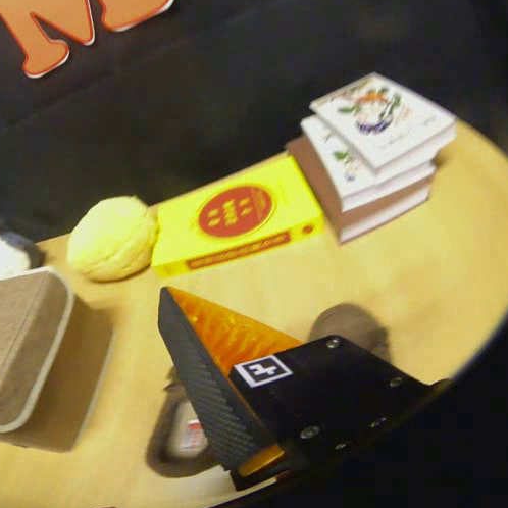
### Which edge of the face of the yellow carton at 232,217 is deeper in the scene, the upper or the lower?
upper

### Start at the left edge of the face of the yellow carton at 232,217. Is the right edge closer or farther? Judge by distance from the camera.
closer

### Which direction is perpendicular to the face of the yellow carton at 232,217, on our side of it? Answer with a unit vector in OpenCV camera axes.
[-0.25, -0.60, -0.76]

